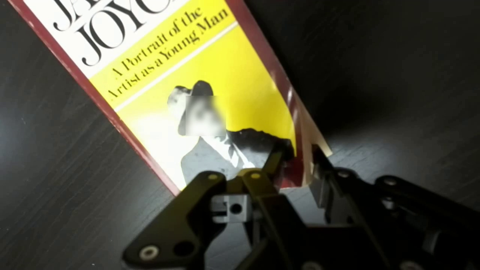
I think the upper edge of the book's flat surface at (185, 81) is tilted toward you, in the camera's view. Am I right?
yep
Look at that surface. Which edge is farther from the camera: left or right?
left
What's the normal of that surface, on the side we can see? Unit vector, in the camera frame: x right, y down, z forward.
(-0.18, 0.36, -0.91)
